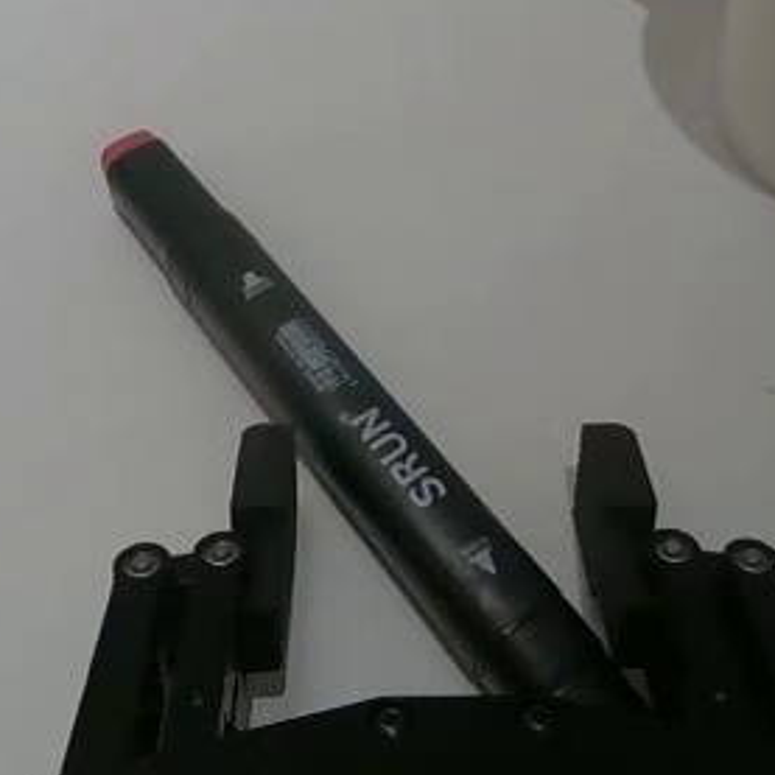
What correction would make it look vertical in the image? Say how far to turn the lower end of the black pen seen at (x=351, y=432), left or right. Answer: Turn it 39 deg left
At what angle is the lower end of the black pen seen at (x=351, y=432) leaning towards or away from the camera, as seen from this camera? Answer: 29 deg towards
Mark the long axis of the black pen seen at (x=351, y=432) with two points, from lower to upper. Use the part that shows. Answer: (x=601, y=743) and (x=117, y=140)
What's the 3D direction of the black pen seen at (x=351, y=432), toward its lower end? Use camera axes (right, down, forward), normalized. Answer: (0.59, 0.68, -0.44)
